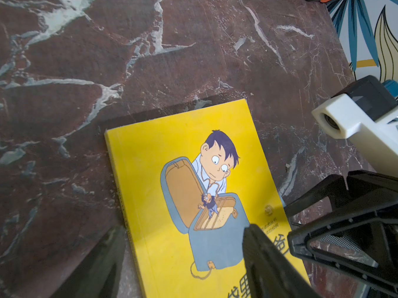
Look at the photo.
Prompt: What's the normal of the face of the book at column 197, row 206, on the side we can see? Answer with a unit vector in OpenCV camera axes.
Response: x=0.53, y=-0.11, z=-0.84

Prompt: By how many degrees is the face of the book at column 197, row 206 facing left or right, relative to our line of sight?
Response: 32° right

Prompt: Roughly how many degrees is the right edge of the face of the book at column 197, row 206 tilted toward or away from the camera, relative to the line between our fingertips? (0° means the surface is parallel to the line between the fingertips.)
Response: 28° away from the camera

